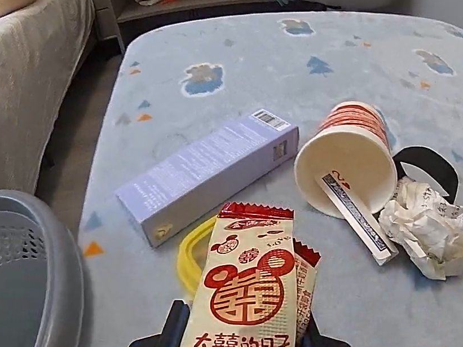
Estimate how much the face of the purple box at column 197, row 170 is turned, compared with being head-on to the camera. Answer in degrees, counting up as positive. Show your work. Normal (right, down, forward): [-0.08, -0.72, -0.69]
Result: 47
